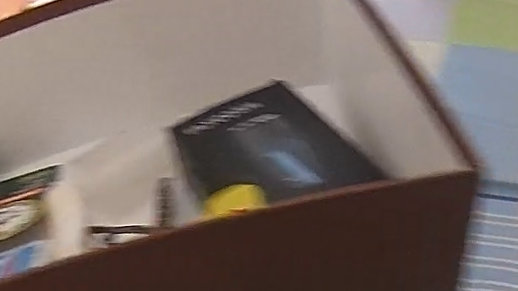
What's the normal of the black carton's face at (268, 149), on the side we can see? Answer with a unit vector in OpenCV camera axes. x=-0.15, y=-0.78, z=-0.61
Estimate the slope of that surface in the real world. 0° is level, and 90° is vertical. 0 deg
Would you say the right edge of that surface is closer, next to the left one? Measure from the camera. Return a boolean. true
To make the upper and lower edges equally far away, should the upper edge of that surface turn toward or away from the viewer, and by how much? turn it 51 deg toward the viewer
